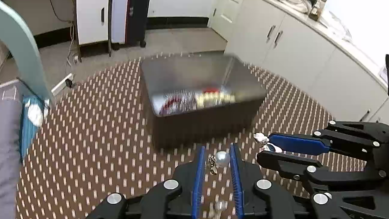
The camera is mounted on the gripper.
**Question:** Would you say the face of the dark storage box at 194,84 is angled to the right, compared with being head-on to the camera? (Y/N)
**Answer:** Y

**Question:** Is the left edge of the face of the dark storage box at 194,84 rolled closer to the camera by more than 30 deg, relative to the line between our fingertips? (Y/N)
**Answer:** N

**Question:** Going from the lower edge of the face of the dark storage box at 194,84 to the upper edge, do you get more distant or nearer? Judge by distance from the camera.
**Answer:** more distant

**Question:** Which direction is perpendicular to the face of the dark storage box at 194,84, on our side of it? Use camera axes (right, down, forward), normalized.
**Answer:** [0.17, -0.70, -0.70]

